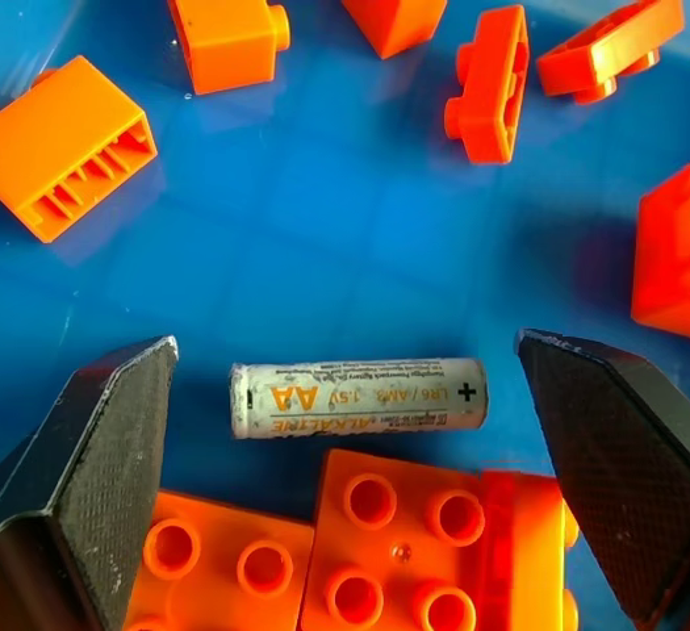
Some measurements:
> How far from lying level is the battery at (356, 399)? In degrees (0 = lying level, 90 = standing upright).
0°
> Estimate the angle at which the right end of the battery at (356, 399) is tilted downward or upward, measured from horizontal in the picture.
Upward by 4°
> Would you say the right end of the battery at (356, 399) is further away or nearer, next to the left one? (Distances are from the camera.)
Further away
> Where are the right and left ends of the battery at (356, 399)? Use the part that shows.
(487, 390) and (230, 407)
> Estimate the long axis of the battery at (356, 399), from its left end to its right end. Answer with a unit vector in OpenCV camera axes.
[0.98, -0.05, 0.19]
